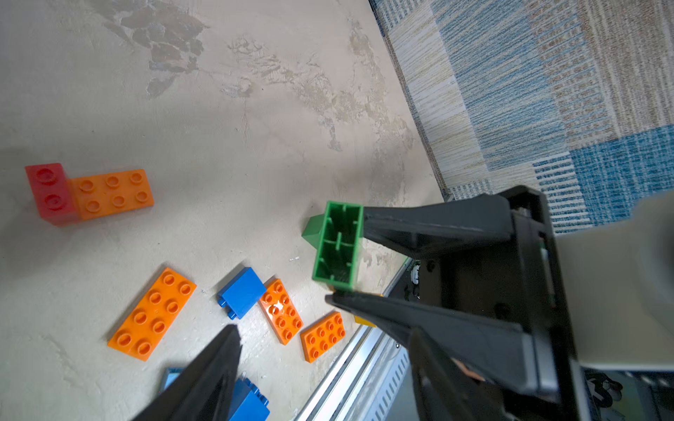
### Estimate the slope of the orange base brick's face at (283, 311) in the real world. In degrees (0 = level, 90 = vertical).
3 deg

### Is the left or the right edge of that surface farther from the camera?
the right edge

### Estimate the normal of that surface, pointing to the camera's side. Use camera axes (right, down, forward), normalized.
[0.62, -0.18, -0.77]

